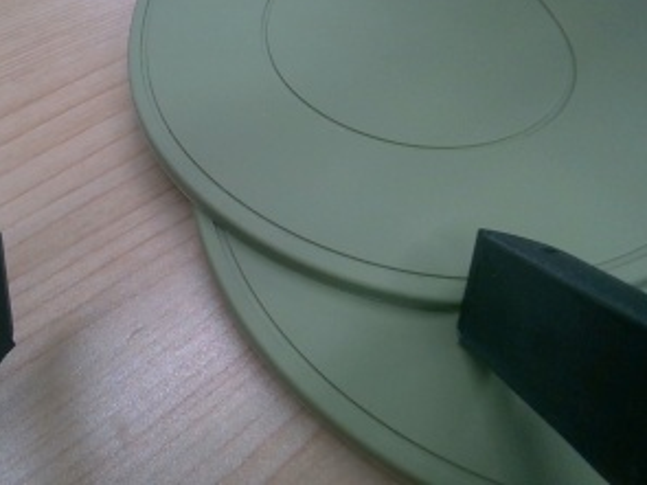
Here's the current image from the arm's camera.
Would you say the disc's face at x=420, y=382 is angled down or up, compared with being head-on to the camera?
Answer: up
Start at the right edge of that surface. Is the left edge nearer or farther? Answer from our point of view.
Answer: nearer
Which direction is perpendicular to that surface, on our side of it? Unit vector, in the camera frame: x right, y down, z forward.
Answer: (0.24, -0.44, -0.86)
